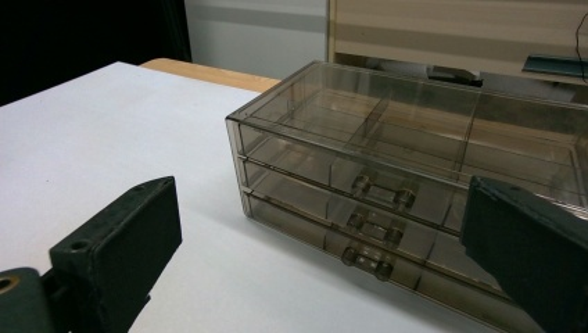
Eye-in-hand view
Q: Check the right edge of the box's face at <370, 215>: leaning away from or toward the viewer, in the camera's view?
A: toward
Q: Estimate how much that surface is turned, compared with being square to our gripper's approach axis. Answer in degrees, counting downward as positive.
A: 20
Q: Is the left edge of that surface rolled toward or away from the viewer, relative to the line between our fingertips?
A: away
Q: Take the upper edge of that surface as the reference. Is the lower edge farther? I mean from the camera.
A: yes
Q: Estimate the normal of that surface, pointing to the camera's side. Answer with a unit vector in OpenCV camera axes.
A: x=-0.51, y=0.52, z=-0.68
